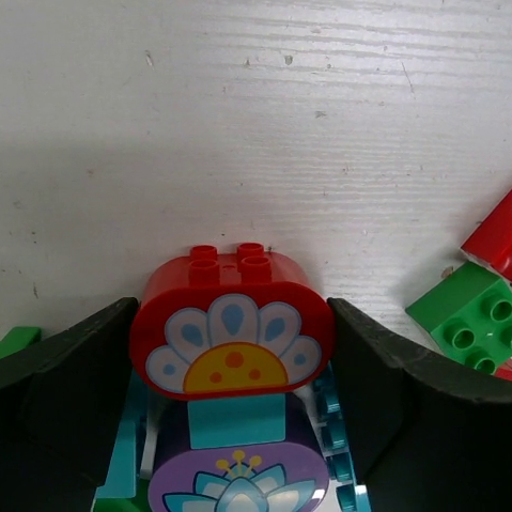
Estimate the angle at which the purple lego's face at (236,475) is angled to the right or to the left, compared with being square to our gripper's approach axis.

To the right by 6°

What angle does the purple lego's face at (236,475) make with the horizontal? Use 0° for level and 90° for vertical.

1°

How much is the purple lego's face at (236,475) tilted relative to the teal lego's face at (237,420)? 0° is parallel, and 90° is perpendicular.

8°

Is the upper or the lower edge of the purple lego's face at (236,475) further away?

The lower edge

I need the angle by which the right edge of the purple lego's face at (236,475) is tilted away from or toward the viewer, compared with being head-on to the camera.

Away from the viewer by 6°

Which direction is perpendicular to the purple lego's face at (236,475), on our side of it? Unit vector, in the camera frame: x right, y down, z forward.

[0.11, 0.30, -0.95]

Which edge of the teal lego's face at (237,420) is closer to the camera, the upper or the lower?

The upper edge

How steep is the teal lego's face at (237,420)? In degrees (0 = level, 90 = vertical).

7°

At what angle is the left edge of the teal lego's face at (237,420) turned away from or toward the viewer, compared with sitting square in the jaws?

Toward the viewer by 5°

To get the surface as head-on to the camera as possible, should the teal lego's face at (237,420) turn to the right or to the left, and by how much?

Turn it to the left by 4°

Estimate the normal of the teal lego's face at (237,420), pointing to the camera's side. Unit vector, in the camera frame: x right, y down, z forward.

[0.10, 0.17, -0.98]

